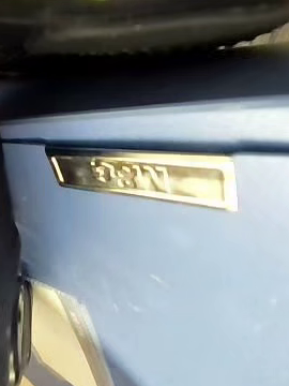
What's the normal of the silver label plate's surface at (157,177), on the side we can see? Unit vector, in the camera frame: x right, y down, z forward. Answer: [-0.23, 0.64, -0.73]
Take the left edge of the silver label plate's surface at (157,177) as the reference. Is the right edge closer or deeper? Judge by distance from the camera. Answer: closer
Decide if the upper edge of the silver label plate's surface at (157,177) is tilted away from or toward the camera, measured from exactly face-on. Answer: toward the camera
